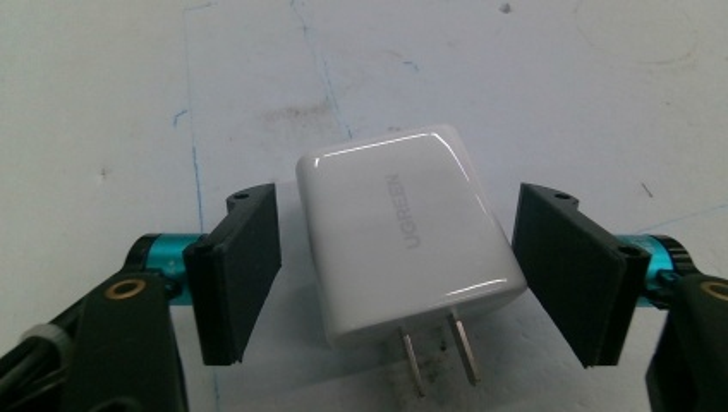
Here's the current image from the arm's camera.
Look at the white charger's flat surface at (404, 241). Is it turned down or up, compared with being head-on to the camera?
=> Up.
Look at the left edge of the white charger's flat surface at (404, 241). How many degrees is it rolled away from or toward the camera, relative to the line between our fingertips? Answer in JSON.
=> {"direction": "away", "degrees": 2}
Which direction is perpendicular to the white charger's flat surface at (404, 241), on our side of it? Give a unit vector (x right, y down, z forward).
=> x=-0.03, y=-0.47, z=-0.88
